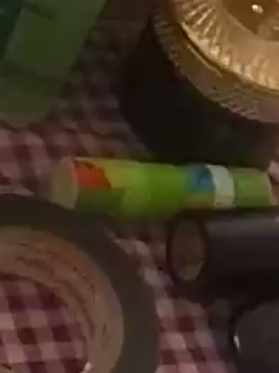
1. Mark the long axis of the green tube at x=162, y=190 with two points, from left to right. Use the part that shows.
x=47, y=189 and x=275, y=191
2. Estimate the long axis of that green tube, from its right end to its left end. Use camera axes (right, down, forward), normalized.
x=-0.87, y=0.00, z=-0.49
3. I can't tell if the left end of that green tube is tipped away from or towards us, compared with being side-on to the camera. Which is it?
Towards.
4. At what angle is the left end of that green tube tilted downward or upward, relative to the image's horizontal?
0 degrees.
